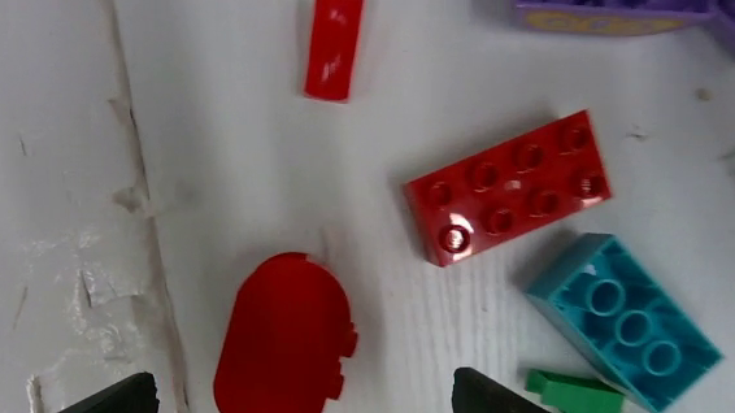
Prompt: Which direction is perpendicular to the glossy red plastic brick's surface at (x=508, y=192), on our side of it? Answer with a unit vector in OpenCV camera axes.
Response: [0.09, -0.07, -0.99]

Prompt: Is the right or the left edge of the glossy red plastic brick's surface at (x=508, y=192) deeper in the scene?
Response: right

